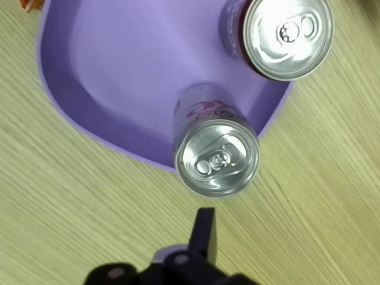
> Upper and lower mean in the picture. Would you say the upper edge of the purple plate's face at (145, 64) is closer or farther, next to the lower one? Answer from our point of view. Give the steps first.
Normal (right, down, forward): x=0.02, y=0.33, z=-0.94
Result: Closer
